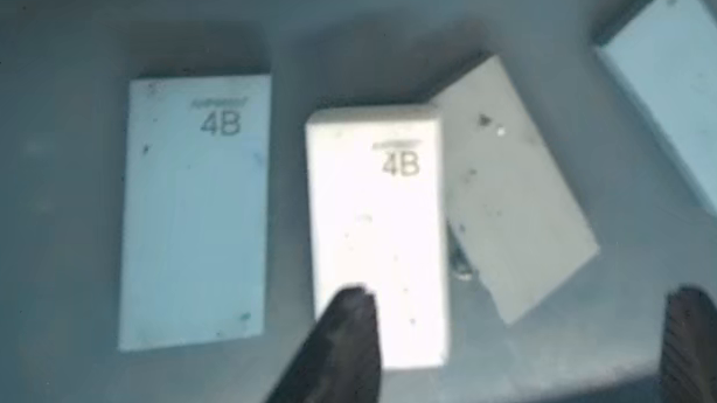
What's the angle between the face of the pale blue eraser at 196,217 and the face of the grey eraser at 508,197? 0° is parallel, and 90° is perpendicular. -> 2 degrees
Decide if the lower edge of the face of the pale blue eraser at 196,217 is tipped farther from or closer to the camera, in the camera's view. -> Farther from the camera
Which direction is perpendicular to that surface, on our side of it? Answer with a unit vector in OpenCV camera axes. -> (0.11, 0.26, -0.96)
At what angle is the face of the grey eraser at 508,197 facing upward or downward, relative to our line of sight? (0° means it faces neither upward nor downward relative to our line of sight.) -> 16 degrees downward
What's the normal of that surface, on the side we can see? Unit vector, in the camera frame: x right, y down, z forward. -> (0.08, 0.27, -0.96)
